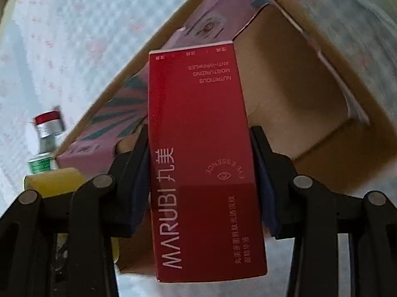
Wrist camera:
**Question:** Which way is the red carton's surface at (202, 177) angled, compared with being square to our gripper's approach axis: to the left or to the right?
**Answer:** left

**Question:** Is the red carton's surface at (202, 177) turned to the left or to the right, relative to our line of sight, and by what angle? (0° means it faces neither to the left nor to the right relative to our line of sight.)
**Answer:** left by 6°

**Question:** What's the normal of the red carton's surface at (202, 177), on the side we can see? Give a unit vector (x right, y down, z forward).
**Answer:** [-0.12, -0.19, -0.98]

